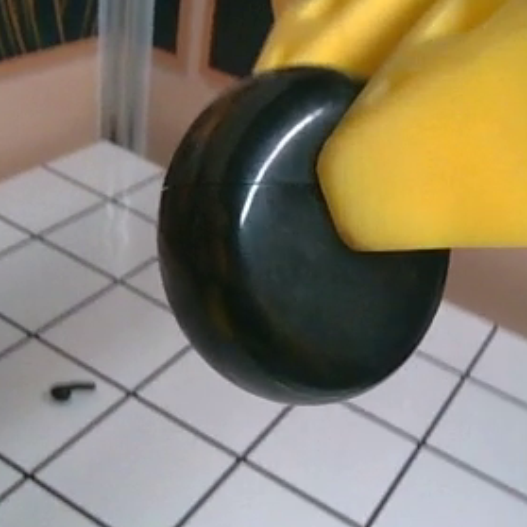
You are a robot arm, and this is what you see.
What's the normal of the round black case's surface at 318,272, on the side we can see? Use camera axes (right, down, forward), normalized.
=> (0.51, 0.08, -0.86)
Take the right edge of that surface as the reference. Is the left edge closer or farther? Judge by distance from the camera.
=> Closer.
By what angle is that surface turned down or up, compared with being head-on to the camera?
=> 6° down.
